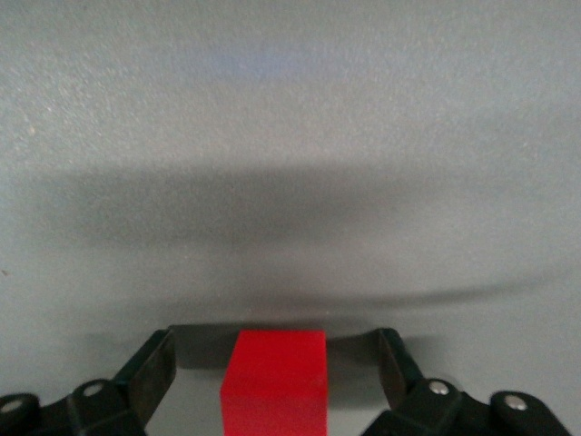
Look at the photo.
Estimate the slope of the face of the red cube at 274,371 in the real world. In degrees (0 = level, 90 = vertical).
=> 81°
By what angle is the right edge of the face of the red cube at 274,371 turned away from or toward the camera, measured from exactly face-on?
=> toward by 3°
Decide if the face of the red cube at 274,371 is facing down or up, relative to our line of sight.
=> up
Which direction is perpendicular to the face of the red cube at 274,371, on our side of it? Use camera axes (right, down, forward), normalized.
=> (-0.01, -0.92, -0.40)
